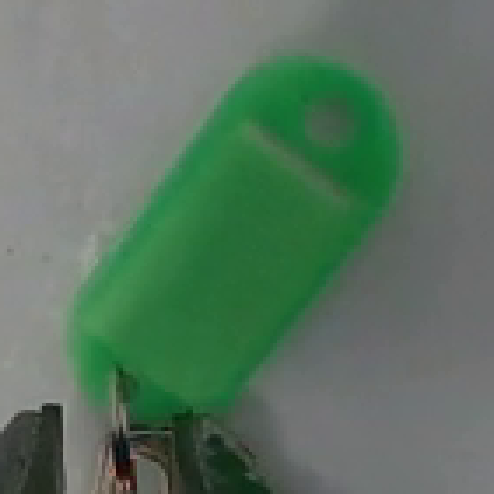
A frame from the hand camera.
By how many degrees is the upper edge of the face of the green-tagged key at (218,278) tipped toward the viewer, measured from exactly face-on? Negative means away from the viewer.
6

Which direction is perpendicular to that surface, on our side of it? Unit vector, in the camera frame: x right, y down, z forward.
(-0.11, 0.09, -0.99)

